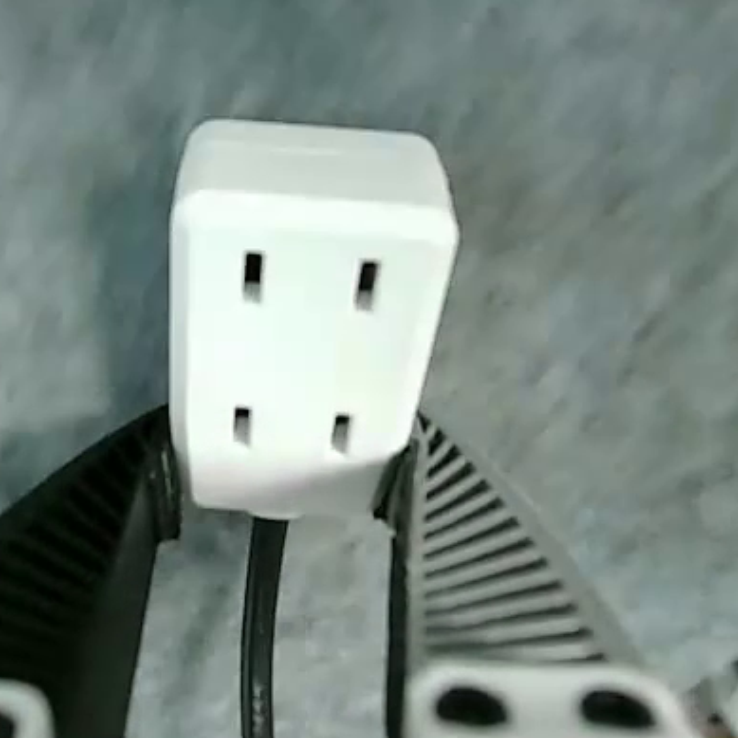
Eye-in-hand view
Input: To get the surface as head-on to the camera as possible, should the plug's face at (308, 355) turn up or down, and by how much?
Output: turn it up by 43°
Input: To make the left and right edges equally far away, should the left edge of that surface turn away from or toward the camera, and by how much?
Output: turn it away from the camera by 1°
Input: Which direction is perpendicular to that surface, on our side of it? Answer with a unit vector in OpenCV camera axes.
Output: (0.06, 0.69, -0.72)
